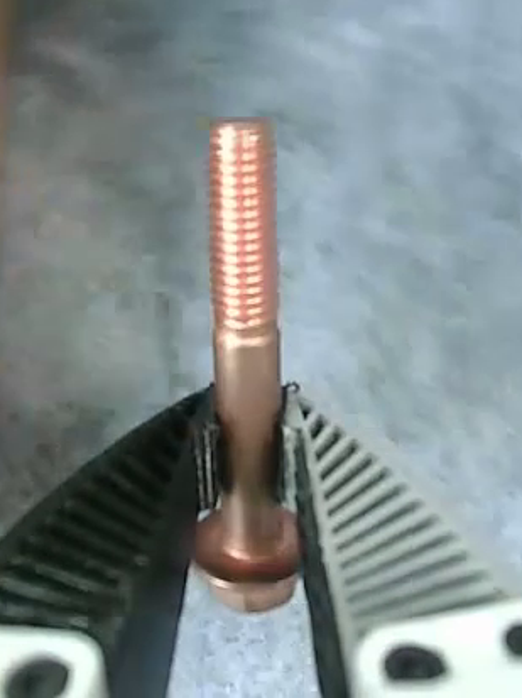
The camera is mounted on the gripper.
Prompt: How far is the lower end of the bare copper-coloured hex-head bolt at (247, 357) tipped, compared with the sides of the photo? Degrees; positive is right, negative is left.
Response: 1

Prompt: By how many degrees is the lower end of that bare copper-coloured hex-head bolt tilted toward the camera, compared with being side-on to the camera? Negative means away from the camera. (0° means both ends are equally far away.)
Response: -21

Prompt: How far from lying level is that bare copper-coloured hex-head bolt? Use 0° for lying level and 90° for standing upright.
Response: 8 degrees.

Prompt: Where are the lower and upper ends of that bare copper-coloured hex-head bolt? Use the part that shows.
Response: (250, 611) and (245, 119)

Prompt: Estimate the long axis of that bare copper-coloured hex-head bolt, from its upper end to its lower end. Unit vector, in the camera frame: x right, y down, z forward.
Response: x=0.01, y=0.95, z=0.32

